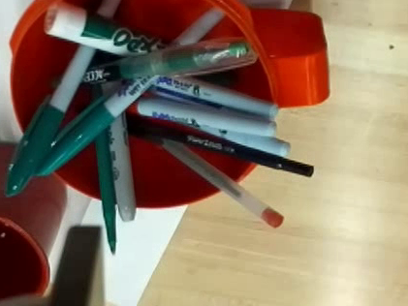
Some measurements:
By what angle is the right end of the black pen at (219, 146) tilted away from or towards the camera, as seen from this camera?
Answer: towards by 29°
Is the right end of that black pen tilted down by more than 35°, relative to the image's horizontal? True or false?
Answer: false
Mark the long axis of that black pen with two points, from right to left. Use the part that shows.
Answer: (313, 170) and (126, 123)
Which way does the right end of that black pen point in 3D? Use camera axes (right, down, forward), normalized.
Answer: x=0.84, y=0.22, z=-0.50
